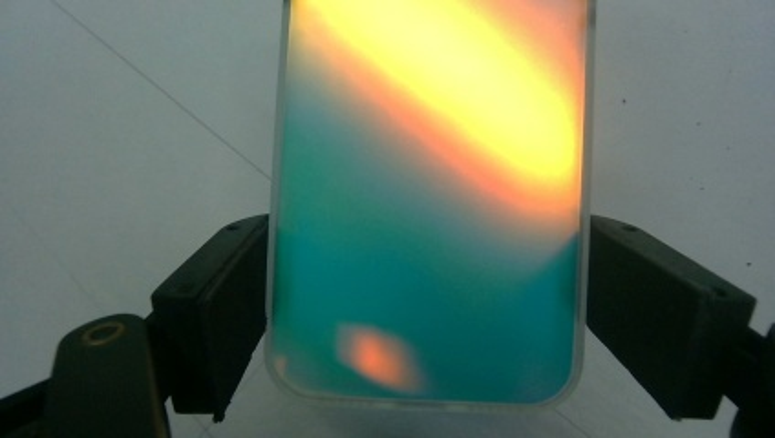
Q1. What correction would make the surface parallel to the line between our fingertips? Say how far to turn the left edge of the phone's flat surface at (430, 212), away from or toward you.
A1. Turn it 4 deg toward me.

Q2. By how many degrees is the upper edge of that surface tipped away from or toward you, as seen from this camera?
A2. 1 deg away.

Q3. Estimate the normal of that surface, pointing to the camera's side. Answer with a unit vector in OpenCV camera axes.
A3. [-0.06, -0.01, -1.00]

